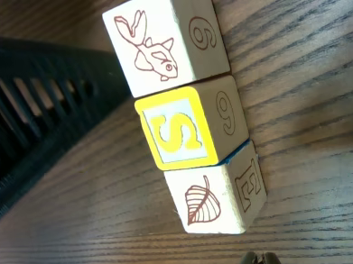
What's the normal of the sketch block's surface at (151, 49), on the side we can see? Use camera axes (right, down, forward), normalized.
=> x=-0.53, y=0.29, z=-0.80
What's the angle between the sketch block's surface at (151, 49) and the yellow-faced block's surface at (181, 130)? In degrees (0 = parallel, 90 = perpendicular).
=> 2°.
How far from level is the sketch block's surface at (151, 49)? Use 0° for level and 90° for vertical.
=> 3°.
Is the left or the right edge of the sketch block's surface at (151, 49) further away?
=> The left edge.
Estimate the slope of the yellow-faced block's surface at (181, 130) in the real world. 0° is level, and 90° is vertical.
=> 2°.
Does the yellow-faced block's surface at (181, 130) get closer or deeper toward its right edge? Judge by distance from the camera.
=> Closer.
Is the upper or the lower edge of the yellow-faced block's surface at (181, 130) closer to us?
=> The upper edge.
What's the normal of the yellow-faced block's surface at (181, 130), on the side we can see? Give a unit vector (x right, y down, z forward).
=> x=-0.55, y=0.28, z=-0.79
